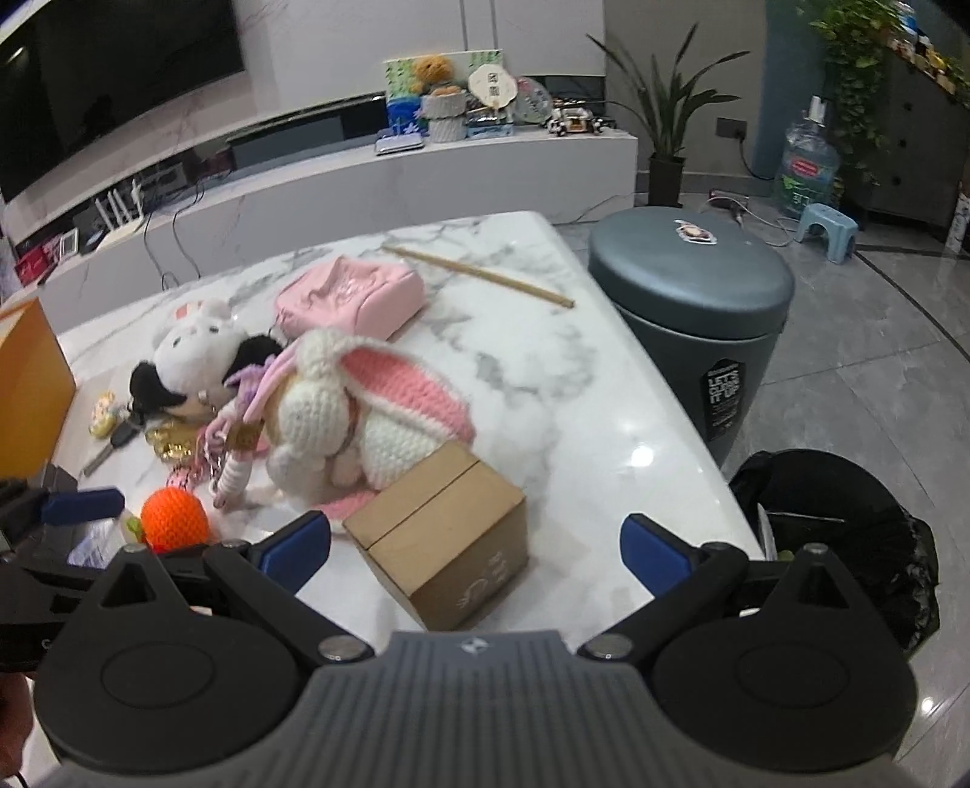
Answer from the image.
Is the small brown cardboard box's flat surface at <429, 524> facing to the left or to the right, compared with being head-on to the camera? To the left
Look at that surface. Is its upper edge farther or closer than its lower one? Farther
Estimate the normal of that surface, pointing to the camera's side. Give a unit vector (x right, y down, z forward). [-0.07, -0.72, -0.69]
